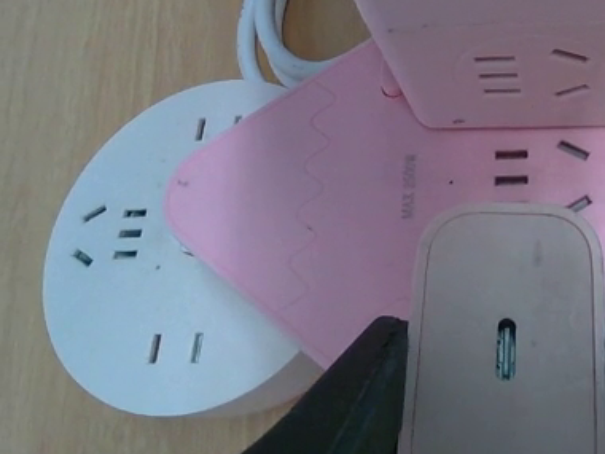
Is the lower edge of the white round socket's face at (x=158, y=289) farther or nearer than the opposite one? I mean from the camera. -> Nearer.
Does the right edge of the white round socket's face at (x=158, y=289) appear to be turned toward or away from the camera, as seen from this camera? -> Toward the camera.
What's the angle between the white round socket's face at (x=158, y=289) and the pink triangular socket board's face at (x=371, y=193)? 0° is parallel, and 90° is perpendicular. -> 1 degree.
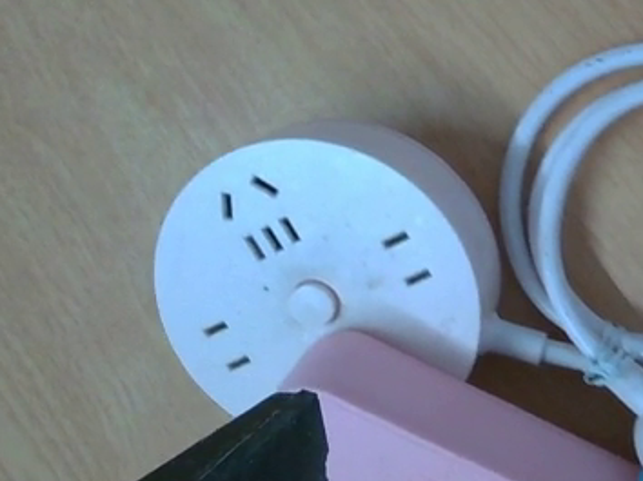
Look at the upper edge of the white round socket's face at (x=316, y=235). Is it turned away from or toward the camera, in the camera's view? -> Toward the camera.
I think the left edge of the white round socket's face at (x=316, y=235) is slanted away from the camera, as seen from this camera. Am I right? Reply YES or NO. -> YES
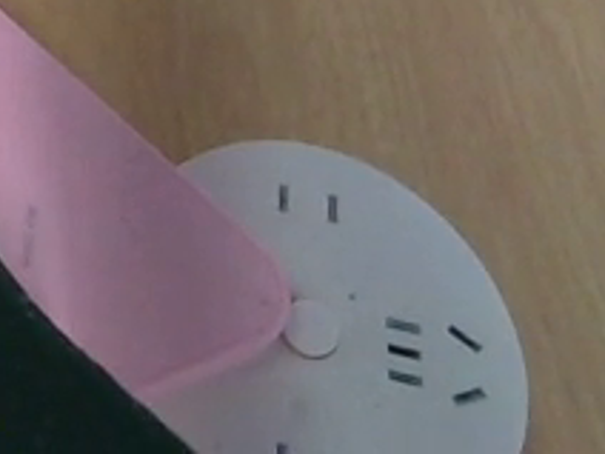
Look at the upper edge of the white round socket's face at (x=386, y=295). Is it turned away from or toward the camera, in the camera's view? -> Away from the camera.
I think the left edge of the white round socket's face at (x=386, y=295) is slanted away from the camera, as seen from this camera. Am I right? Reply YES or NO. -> NO
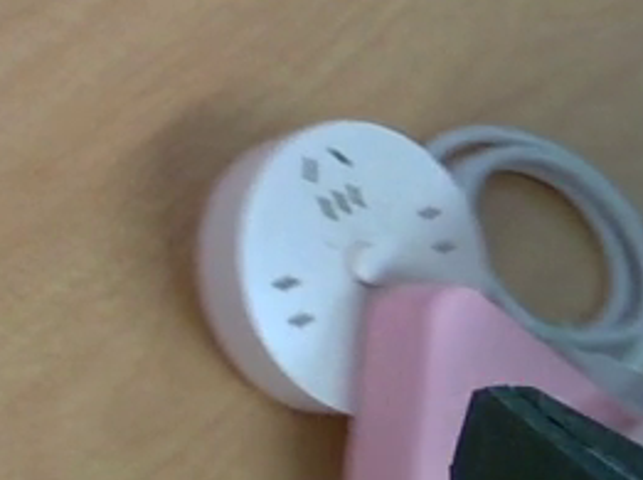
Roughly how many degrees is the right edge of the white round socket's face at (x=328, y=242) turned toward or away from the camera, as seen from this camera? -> 35 degrees away from the camera.
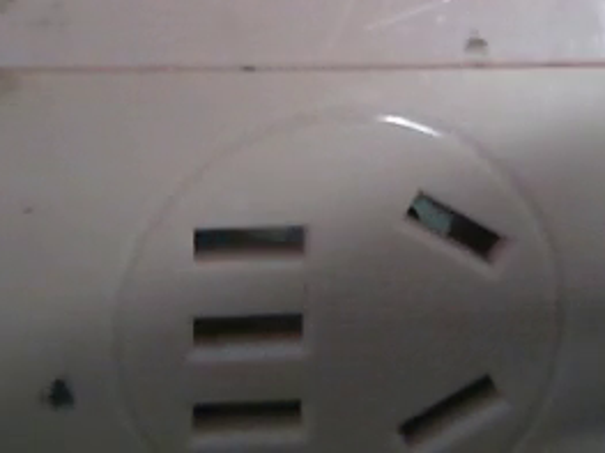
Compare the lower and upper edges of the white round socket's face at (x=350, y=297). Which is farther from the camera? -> The lower edge.
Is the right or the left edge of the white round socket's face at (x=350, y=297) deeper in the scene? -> The right edge.
